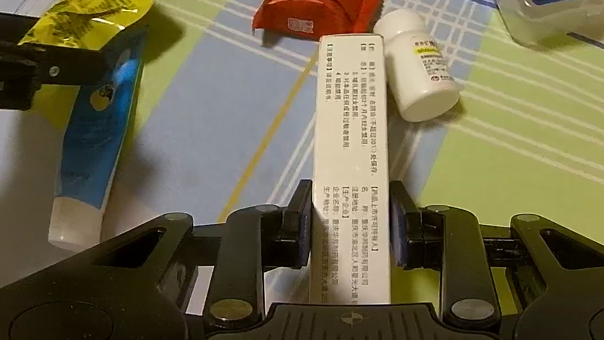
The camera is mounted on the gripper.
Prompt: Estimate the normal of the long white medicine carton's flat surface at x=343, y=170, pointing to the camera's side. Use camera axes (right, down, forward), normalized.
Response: (-0.17, -0.26, -0.95)

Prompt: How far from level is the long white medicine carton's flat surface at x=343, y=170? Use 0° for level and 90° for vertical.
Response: 5°

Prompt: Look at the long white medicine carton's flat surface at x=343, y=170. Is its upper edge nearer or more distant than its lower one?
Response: more distant

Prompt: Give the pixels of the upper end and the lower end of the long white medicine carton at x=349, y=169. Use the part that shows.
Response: x=351, y=33 and x=348, y=304

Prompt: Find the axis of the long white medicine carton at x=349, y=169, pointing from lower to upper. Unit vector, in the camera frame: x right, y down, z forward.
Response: (0.05, -0.96, 0.26)

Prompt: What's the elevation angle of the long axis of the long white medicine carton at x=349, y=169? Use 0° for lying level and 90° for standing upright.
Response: 1°

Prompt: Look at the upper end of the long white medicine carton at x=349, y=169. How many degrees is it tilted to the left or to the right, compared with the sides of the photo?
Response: 1° right

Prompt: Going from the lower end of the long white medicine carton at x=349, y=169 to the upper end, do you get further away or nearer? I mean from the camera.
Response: further away

